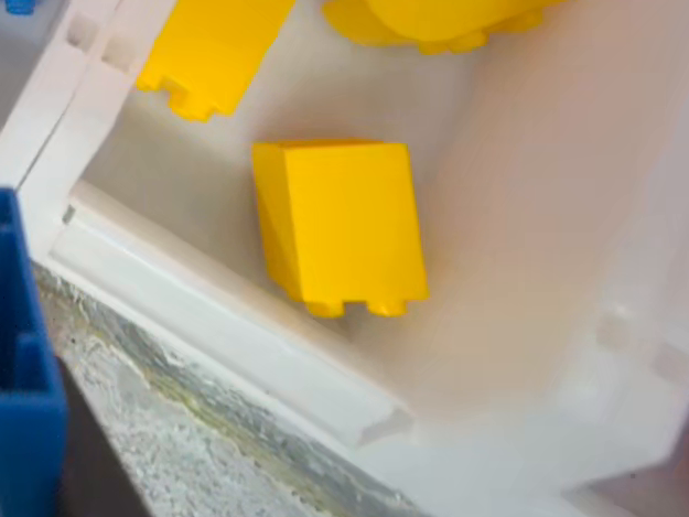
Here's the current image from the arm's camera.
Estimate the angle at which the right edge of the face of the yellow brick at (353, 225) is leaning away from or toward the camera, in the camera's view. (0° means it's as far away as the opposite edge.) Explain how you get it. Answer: Normal (right, down, forward): (0.36, 0.16, -0.92)
Result: away from the camera by 22°
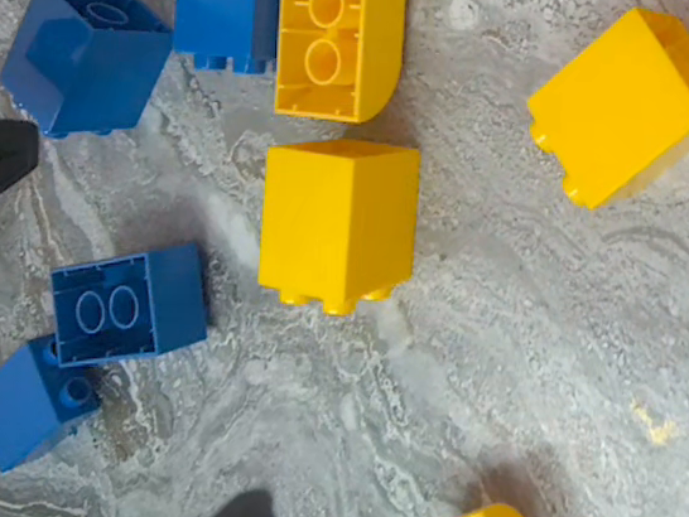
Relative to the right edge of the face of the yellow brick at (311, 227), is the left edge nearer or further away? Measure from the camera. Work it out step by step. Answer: Normal (right, down, forward): (-0.63, 0.17, -0.76)
Result: further away
